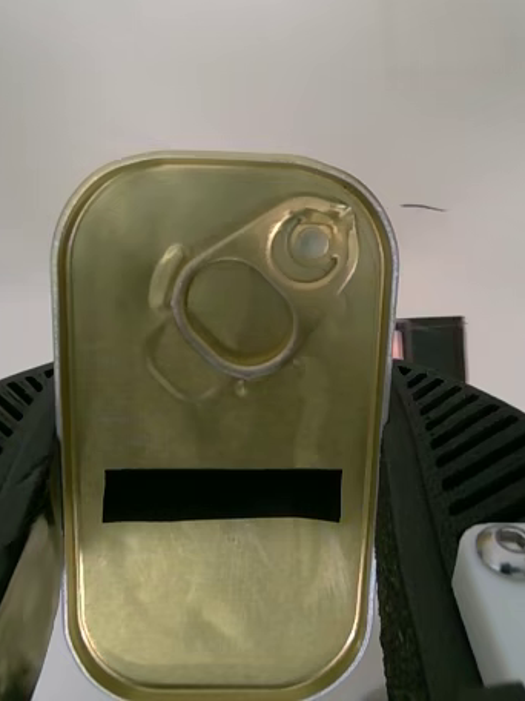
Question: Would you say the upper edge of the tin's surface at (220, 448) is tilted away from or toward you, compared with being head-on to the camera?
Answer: Toward.

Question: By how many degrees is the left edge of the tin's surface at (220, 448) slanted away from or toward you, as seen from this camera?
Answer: 0 degrees.

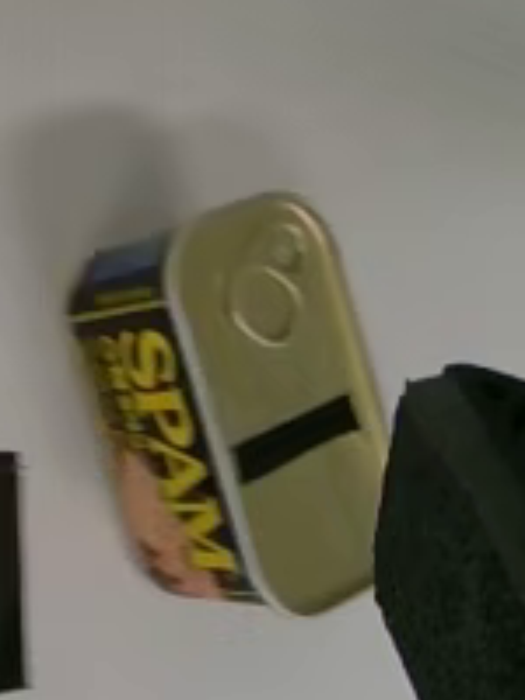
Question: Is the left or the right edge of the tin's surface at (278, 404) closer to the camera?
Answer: Left.

